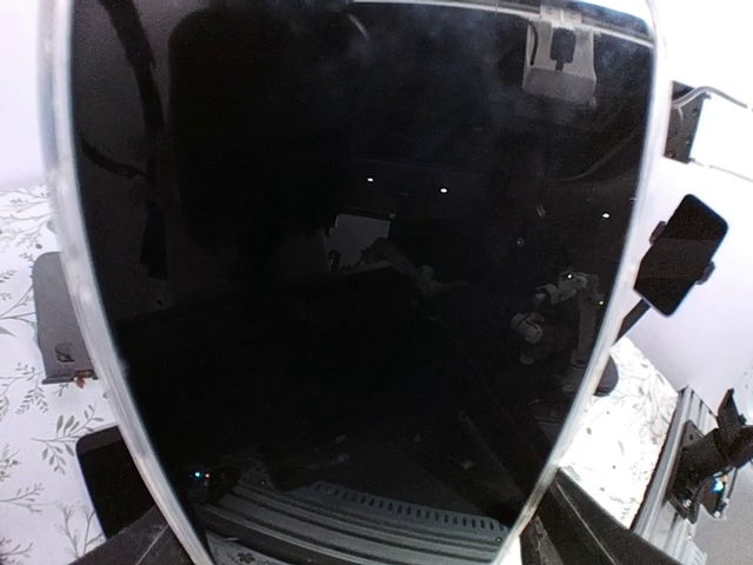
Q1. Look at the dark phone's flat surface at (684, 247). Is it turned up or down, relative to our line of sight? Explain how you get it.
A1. Normal (right, down, forward): [-0.51, -0.25, -0.82]
Result: up

